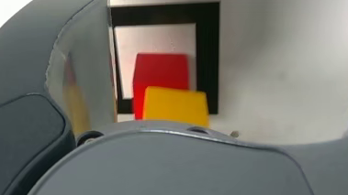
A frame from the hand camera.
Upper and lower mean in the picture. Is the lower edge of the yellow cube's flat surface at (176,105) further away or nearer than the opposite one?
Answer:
nearer
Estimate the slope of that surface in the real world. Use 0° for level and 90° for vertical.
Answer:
82 degrees
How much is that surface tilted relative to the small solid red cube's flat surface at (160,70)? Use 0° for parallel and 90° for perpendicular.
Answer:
6 degrees
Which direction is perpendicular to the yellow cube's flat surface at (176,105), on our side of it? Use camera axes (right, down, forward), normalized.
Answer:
[0.08, -0.68, -0.73]
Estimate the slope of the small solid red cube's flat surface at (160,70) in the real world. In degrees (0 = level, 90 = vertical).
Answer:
88 degrees
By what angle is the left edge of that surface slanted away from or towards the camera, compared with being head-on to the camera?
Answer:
towards the camera by 2 degrees
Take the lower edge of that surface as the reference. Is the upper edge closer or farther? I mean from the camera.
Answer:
farther
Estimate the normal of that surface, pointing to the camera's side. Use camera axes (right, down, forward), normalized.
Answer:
[0.05, -0.75, -0.66]
